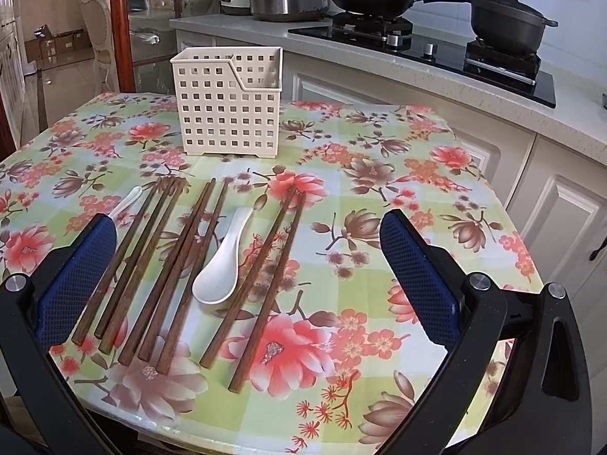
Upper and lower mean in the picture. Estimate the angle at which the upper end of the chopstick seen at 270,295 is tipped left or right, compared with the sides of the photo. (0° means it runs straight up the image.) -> right by 20°
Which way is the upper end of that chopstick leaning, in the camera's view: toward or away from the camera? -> away
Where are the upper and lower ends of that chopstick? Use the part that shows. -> 303,195 and 233,391
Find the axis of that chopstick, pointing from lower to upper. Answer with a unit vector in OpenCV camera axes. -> x=0.18, y=-0.68, z=0.71
